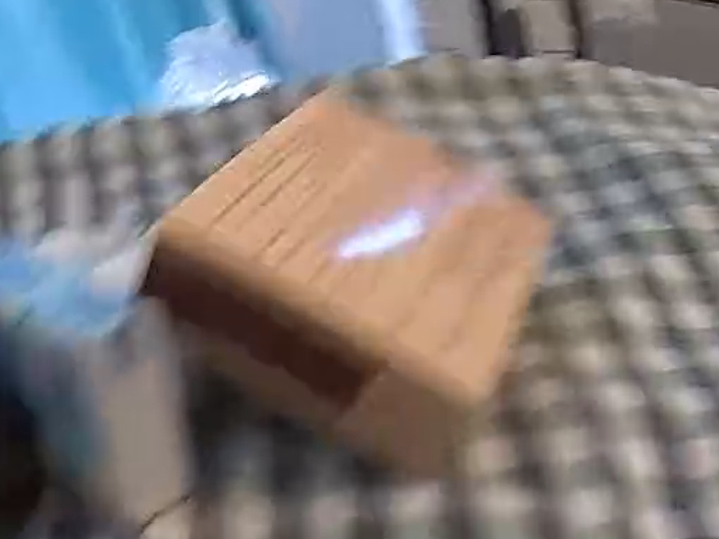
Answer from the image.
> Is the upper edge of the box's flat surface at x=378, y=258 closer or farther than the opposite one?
Farther.
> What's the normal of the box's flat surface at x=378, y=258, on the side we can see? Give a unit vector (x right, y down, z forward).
(0.40, -0.64, -0.65)
